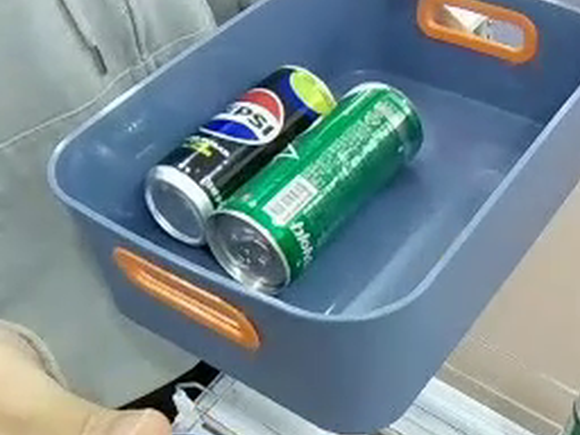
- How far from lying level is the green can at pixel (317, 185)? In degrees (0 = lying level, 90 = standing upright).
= 2 deg
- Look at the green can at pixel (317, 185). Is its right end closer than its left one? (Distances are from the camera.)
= no
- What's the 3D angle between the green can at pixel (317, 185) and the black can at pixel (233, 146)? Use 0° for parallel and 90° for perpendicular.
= 2 deg
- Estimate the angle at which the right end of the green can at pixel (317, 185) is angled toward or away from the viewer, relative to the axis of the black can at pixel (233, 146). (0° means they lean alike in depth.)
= 2 deg toward the viewer
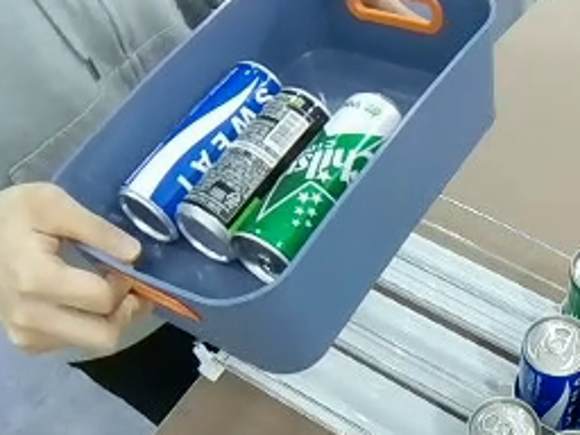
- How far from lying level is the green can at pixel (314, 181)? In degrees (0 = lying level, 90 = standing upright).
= 5 deg
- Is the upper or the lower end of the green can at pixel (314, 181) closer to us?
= the lower end
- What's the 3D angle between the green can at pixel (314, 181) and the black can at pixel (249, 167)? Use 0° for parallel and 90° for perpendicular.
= 1 deg
